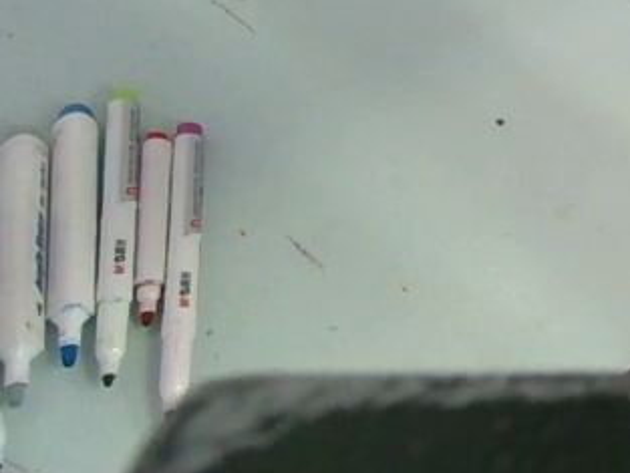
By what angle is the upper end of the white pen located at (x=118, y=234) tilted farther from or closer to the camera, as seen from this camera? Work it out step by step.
Ends: upper (x=128, y=89); lower (x=108, y=385)
Axis, lower to upper (right, down, forward): x=-0.08, y=-0.83, z=0.55
Result: Farther by 35°

